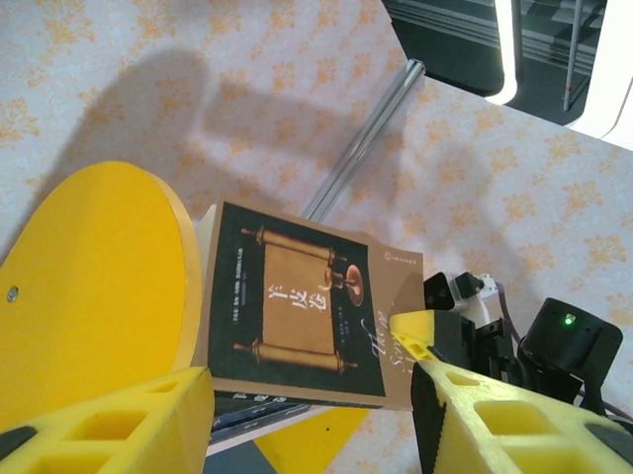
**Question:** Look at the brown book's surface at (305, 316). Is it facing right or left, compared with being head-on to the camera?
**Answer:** right

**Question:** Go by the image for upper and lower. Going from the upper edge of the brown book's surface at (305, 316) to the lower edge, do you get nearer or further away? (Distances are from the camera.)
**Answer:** nearer

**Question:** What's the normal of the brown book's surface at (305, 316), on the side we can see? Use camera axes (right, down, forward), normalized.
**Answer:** x=0.65, y=-0.39, z=-0.65

